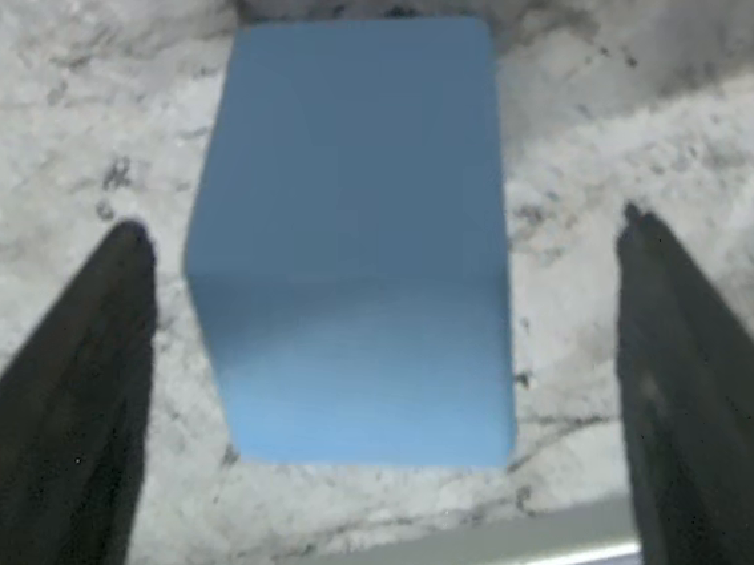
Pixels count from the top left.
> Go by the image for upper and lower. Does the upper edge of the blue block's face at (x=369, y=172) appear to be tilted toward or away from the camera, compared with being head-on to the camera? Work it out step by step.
Normal (right, down, forward): x=-0.07, y=-0.49, z=-0.87
Result: Away from the camera.
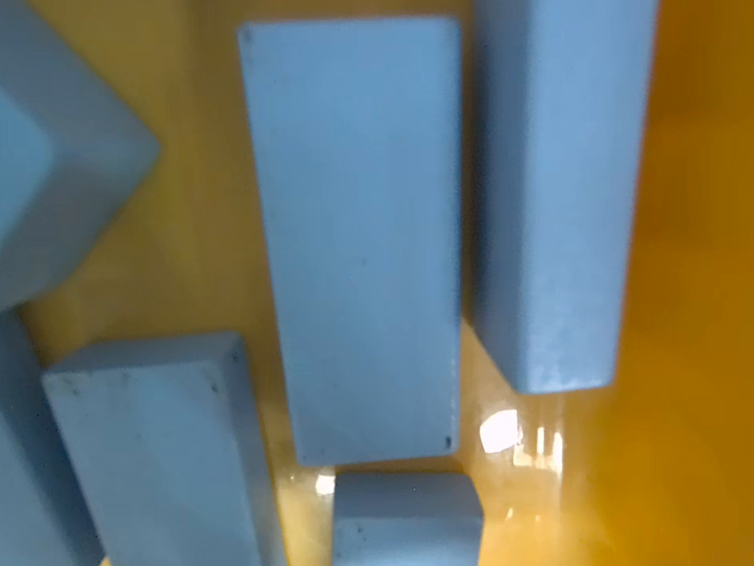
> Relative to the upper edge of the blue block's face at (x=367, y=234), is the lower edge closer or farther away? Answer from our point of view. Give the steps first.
Normal (right, down, forward): x=0.03, y=0.25, z=-0.97
Result: Farther away.
